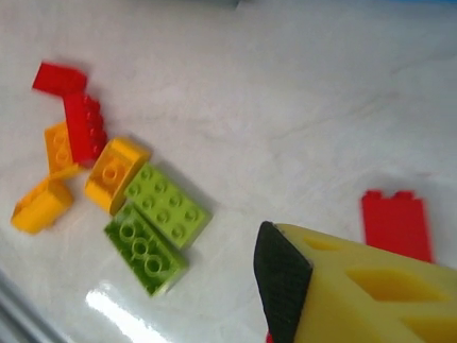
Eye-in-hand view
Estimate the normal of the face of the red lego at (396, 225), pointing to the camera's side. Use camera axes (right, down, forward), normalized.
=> x=-0.26, y=-0.16, z=-0.95
